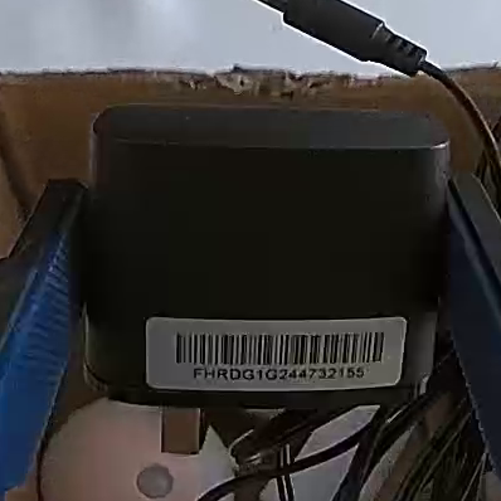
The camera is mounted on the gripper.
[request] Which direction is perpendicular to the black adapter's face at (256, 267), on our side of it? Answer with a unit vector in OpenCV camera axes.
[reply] [0.06, 0.25, -0.97]
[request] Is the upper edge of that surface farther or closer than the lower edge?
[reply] Closer
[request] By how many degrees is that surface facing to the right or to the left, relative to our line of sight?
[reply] 4° to the right
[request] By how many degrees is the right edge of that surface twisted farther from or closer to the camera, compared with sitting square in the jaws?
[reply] 3° farther from the camera
